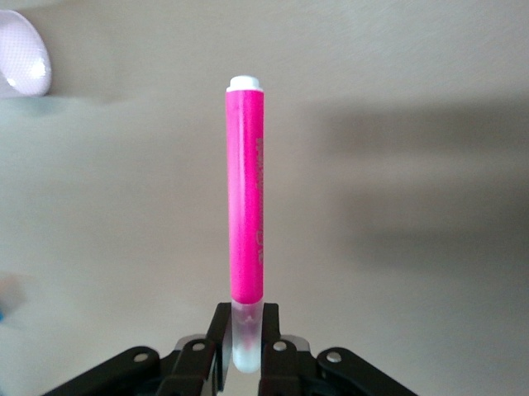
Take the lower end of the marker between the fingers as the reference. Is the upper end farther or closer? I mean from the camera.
closer
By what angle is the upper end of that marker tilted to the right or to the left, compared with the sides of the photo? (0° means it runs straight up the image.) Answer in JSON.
{"direction": "none", "degrees": 0}
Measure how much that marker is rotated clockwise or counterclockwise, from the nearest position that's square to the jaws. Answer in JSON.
{"direction": "CW", "degrees": 2}
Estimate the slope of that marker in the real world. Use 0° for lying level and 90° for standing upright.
11 deg
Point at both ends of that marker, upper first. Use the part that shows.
(245, 76) and (247, 372)
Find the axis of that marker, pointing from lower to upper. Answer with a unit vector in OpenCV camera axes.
[0.01, -0.97, -0.24]
